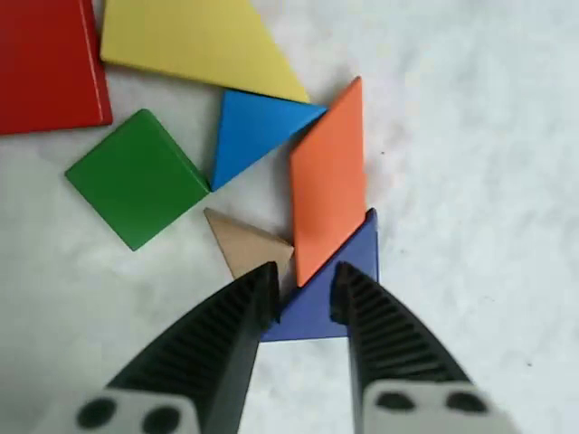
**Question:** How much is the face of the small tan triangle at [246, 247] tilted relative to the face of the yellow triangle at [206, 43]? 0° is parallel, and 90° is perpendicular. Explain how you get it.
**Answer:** Normal (right, down, forward): x=0.06, y=0.24, z=-0.97
Other normal: x=0.03, y=0.18, z=-0.98
Result: 4°

